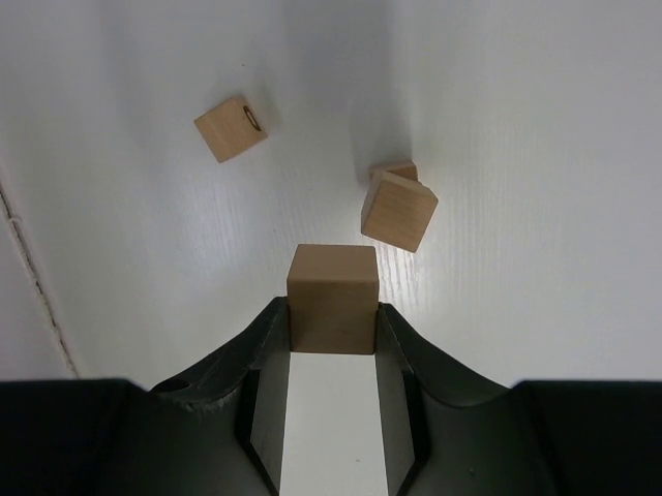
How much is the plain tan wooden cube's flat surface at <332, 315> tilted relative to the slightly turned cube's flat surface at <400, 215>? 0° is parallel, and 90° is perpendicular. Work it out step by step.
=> Normal (right, down, forward): x=-0.04, y=0.41, z=-0.91
Other normal: x=-0.14, y=0.32, z=-0.94
Result: 8 deg
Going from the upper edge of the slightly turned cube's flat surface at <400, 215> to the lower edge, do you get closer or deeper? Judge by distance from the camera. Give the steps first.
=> Normal (right, down, forward): x=-0.14, y=0.32, z=-0.94
Result: deeper
